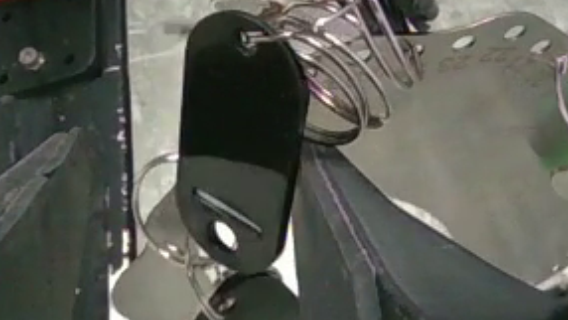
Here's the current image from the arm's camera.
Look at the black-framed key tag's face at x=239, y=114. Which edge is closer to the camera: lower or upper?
upper
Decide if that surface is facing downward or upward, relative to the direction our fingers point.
up
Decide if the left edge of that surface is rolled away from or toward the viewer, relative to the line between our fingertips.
away
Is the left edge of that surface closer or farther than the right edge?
farther
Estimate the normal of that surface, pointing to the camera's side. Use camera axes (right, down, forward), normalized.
[-0.44, 0.39, -0.81]
